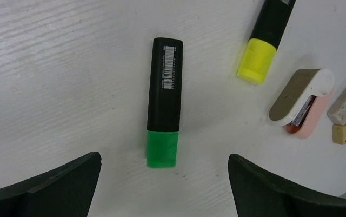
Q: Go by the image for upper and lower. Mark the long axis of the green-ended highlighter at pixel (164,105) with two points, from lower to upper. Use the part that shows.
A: (162,168) and (166,38)
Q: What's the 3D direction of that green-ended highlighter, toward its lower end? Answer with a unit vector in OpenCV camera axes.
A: (-0.03, 1.00, 0.08)
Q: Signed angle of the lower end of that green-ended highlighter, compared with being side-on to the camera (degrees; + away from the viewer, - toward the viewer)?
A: 4
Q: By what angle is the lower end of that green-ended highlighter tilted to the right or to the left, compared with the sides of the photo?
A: 2 deg left.
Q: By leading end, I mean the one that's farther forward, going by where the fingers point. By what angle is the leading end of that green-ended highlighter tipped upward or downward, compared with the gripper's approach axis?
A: 51 deg up.
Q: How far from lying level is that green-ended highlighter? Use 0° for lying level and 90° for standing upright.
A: 3 deg.
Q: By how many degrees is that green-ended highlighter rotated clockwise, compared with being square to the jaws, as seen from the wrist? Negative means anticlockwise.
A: 2
